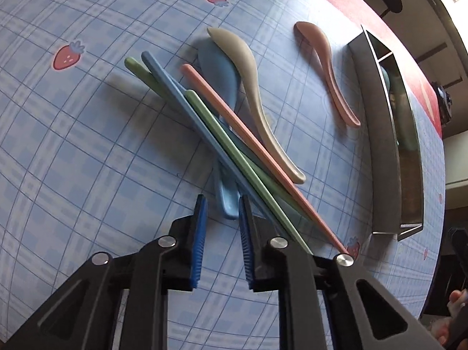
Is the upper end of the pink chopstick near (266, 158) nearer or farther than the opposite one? Nearer
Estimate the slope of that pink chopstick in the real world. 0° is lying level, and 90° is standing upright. 2°
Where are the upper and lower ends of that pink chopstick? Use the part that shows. (182, 65) and (345, 254)
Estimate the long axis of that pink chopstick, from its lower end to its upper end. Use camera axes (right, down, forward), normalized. [-0.66, -0.72, -0.22]
